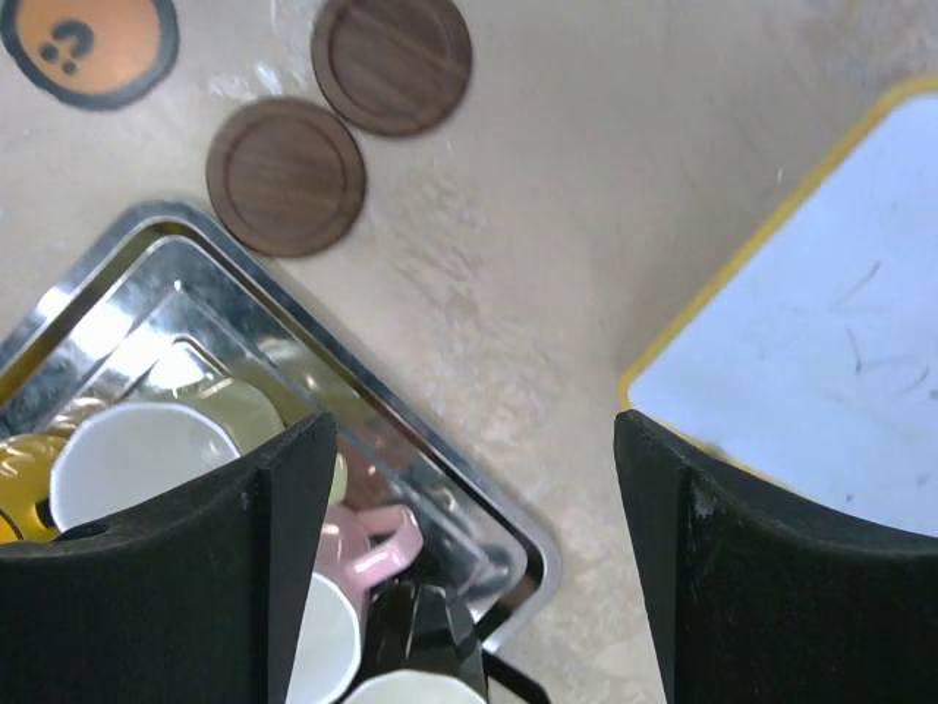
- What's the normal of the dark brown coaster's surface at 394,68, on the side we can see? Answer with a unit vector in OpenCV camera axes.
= x=0.07, y=0.12, z=-0.99
